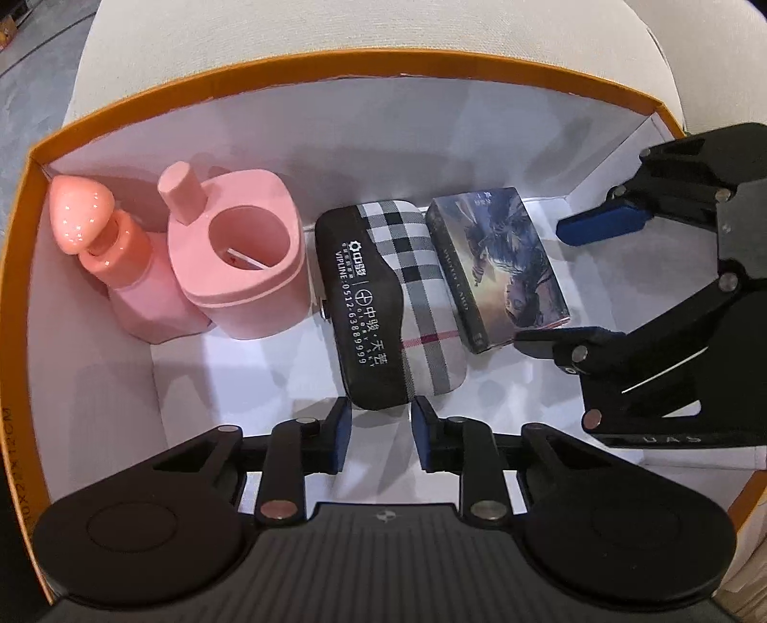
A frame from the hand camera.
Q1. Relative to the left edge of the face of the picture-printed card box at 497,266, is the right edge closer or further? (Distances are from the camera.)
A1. further

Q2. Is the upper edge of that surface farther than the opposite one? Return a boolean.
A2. true

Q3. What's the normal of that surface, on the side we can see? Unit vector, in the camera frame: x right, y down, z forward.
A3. (0.13, -0.23, -0.97)

